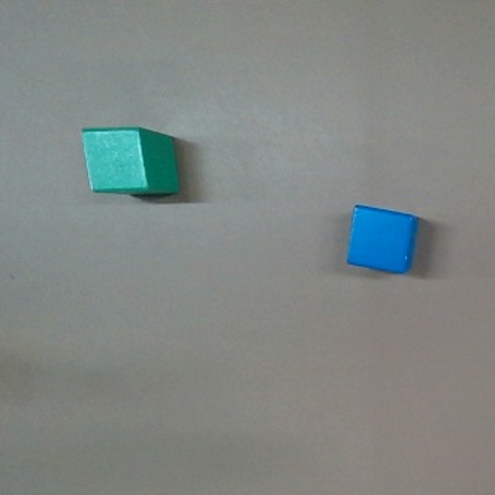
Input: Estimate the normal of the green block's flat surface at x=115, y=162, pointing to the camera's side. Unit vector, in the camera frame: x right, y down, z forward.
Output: x=-0.36, y=0.02, z=-0.93
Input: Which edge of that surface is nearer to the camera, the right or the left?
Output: right
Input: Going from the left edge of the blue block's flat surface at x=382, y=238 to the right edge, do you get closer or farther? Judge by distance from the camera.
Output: closer
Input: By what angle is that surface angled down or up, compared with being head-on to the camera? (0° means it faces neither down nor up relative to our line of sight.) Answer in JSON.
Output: {"direction": "down", "degrees": 1}
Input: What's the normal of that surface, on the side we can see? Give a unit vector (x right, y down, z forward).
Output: x=-0.39, y=0.05, z=-0.92
